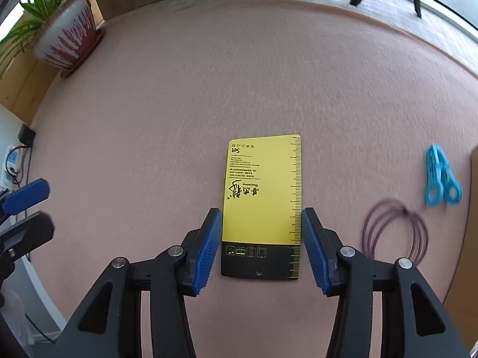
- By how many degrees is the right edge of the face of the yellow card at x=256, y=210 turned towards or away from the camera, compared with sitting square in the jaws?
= 7° towards the camera.
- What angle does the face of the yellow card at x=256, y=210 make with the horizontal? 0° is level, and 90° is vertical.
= 2°.
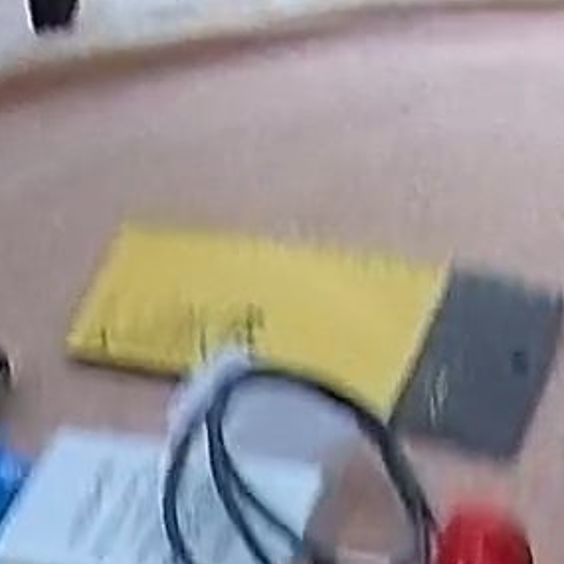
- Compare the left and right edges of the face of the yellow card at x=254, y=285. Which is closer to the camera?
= The right edge.
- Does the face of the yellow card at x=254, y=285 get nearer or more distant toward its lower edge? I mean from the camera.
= Nearer.
